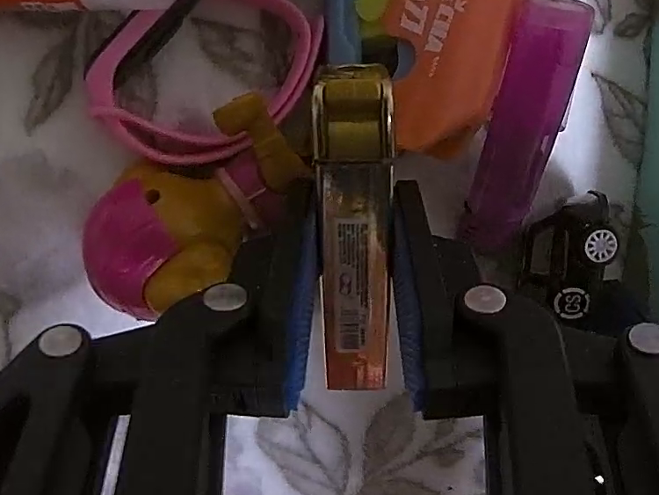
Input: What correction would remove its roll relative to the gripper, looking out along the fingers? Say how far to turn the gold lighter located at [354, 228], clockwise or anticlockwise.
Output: turn it clockwise by 1 deg
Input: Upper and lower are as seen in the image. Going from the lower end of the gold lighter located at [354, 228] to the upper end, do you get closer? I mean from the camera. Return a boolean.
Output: true
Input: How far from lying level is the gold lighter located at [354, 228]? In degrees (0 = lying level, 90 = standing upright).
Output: 21 deg
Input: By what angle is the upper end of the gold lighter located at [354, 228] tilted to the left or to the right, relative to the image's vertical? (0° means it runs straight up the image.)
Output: 0 deg
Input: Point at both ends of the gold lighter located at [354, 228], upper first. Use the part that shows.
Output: [353, 65] and [355, 391]
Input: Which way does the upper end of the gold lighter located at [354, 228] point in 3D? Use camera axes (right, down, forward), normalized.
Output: (-0.02, -0.86, -0.52)
